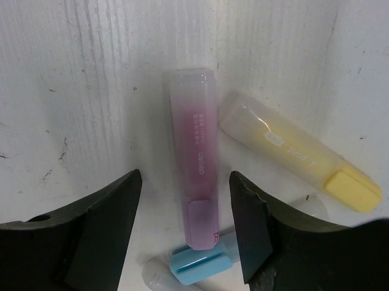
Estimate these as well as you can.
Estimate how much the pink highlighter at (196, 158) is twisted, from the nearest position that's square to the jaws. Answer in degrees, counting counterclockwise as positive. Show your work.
Ends: upper (190, 69); lower (202, 249)
Axis, lower to upper (right, down, forward): (-0.06, -0.93, -0.37)
Fingers: (0.01, -0.77, 0.64)
Result: 5

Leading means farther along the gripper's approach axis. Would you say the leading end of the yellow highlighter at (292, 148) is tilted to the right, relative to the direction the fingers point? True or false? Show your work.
Ends: left (222, 103); right (378, 204)
Axis, right to left (right, down, forward): (-0.85, -0.50, -0.19)
Fingers: (0.01, -0.77, 0.64)
Result: False

